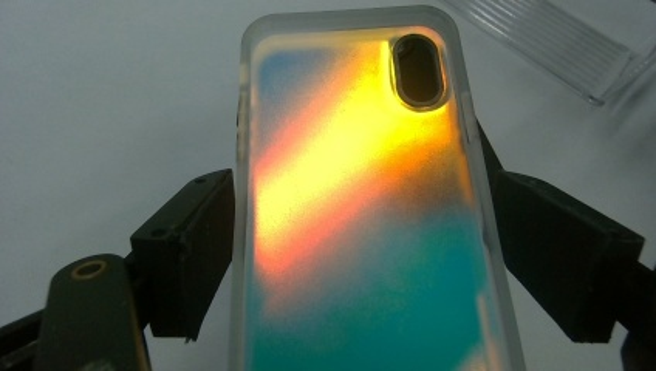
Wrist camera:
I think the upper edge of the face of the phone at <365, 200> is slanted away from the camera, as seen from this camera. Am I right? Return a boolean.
True

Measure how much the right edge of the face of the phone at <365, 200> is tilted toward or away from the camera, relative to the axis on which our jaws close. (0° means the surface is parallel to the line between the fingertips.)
Toward by 4 degrees.

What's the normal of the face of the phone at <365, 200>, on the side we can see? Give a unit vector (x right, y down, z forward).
(-0.07, -0.23, -0.97)

